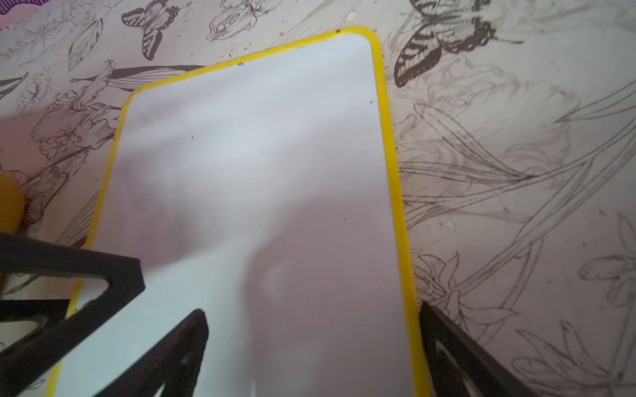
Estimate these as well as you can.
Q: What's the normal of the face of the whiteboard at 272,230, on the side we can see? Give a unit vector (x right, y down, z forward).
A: x=-0.23, y=-0.28, z=-0.93
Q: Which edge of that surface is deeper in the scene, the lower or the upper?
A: The upper edge.
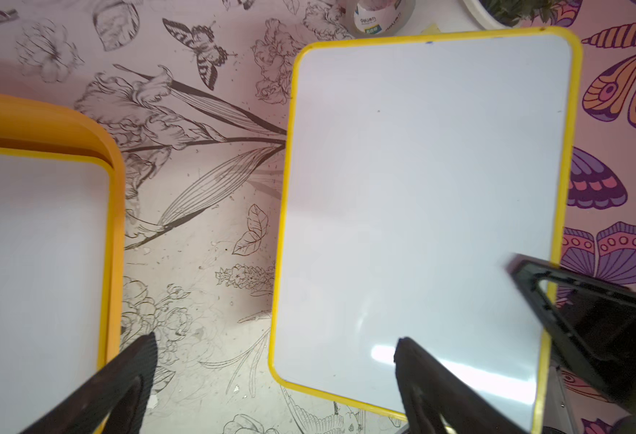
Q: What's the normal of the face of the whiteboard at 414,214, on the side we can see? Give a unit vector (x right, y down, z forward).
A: x=-0.10, y=0.03, z=-0.99
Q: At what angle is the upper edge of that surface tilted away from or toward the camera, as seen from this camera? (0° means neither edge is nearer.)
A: Toward the camera by 1°.
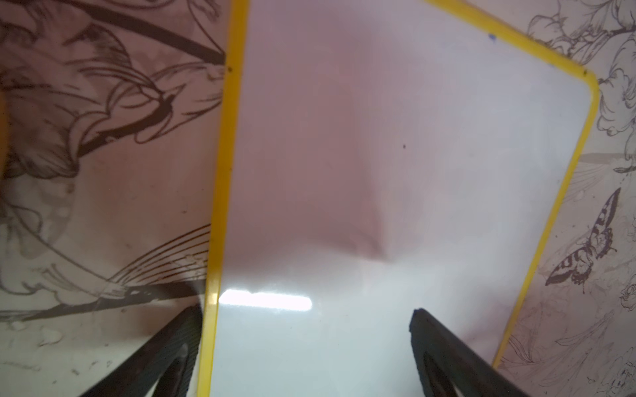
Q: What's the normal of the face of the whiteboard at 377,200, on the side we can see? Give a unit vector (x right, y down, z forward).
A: x=0.33, y=0.26, z=-0.91
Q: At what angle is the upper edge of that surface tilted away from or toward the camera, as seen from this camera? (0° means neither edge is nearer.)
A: Toward the camera by 18°.
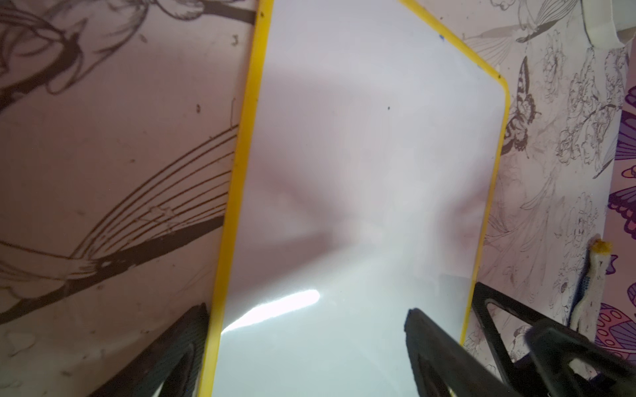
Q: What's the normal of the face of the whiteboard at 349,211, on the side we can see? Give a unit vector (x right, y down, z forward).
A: x=0.49, y=0.14, z=-0.86
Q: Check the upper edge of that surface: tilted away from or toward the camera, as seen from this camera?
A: Toward the camera.
